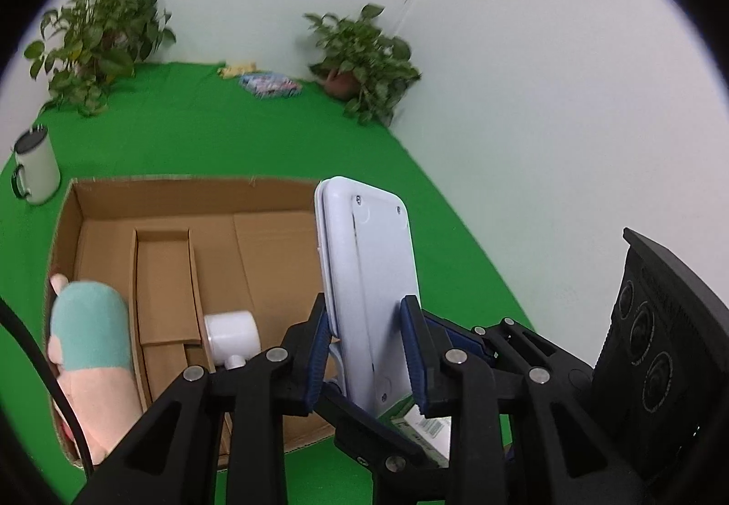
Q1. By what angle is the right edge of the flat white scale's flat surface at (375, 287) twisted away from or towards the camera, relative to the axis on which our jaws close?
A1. Away by 48°

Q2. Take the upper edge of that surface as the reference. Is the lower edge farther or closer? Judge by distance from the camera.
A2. Closer

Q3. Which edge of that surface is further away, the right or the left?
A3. Right

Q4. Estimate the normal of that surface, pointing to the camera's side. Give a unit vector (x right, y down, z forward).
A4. x=0.75, y=-0.17, z=-0.64

